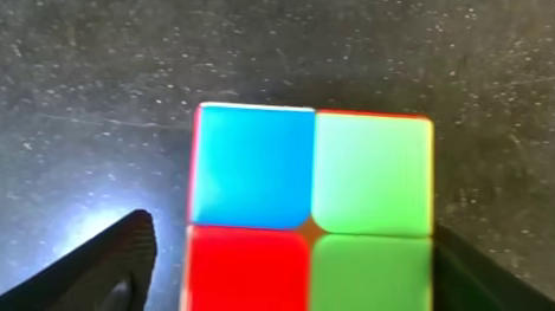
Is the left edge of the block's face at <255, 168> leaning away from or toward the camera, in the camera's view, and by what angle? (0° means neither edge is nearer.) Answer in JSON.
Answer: {"direction": "away", "degrees": 4}
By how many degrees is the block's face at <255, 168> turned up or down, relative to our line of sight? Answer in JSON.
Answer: {"direction": "none", "degrees": 0}
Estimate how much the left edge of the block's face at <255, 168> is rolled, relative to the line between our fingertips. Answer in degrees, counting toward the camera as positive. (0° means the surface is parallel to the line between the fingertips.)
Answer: 0
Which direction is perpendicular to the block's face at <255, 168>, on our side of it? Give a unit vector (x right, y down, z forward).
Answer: [-0.02, -0.04, -1.00]
